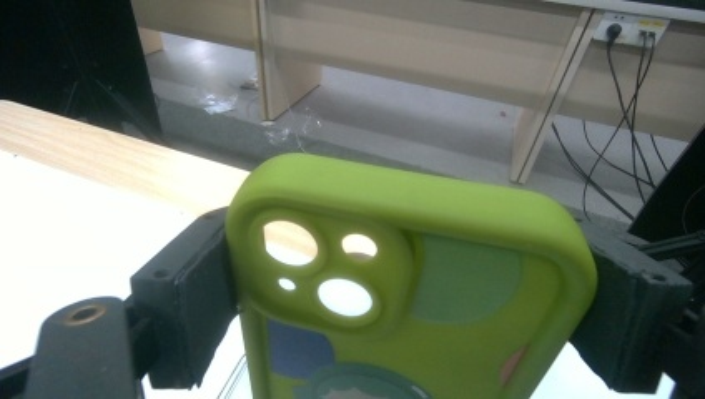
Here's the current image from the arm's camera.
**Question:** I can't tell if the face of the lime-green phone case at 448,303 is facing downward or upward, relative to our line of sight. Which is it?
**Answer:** Down

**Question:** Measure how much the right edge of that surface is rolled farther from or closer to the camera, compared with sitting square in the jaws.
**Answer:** Closer by 10 deg

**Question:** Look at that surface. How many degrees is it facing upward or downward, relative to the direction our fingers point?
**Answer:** Down by 7 deg

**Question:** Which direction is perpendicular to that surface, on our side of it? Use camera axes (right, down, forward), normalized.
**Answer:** (-0.17, 0.41, -0.90)

